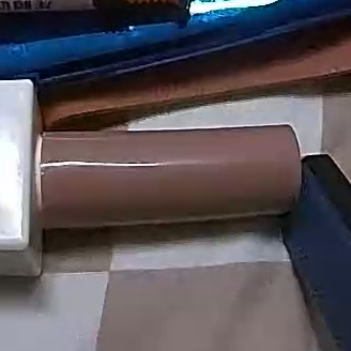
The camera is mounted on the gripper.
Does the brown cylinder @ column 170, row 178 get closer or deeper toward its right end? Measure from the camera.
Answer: deeper
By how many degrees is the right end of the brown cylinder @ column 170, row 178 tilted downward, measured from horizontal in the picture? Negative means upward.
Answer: -2
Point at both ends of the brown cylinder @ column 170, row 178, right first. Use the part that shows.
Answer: column 301, row 171 and column 38, row 179
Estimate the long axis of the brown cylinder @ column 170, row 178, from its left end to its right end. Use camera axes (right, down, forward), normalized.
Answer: [0.99, -0.02, 0.16]
